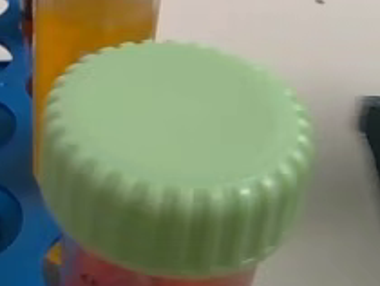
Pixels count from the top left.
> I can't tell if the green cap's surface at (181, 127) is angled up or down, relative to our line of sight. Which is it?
up
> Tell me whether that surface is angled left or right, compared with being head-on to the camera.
right
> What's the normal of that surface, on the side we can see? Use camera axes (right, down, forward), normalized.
x=0.13, y=-0.76, z=-0.64
